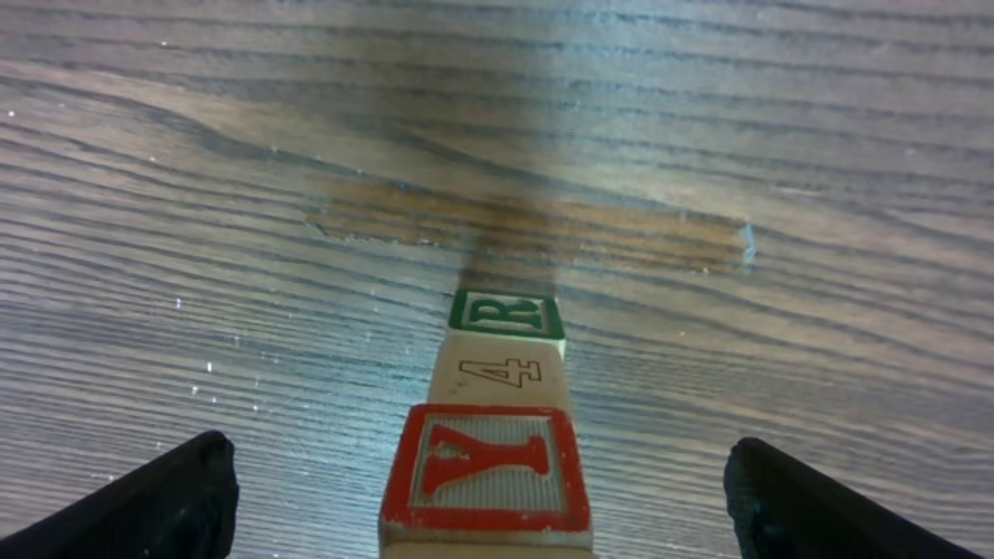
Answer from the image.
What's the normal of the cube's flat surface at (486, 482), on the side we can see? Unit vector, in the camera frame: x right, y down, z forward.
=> [0.09, -0.93, -0.36]
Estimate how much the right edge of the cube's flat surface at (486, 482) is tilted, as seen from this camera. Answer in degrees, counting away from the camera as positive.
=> 7
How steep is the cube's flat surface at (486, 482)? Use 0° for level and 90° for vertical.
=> 88 degrees
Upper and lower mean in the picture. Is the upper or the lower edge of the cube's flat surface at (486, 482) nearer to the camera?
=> lower
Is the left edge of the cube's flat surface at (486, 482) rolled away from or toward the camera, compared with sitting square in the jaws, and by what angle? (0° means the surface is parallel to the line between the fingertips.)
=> 5 degrees toward
